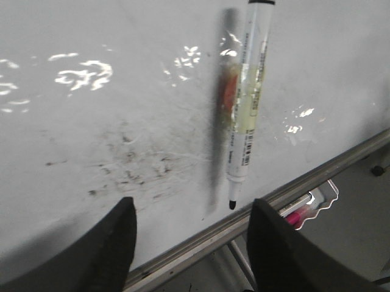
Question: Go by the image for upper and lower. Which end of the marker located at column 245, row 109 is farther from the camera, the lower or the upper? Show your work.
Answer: Ends: upper column 260, row 0; lower column 231, row 209
Axis, lower to upper (right, down, forward): [0.09, -0.96, -0.28]
Result: lower

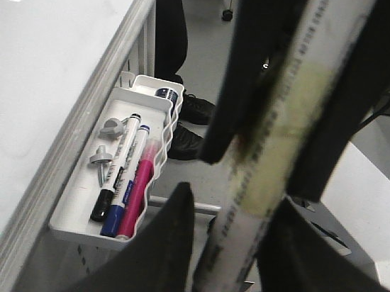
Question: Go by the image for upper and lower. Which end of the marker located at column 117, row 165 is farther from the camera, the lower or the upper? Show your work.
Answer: Ends: upper column 137, row 114; lower column 95, row 221
Axis, lower to upper (right, down, forward): [0.16, -0.79, 0.59]
Result: upper

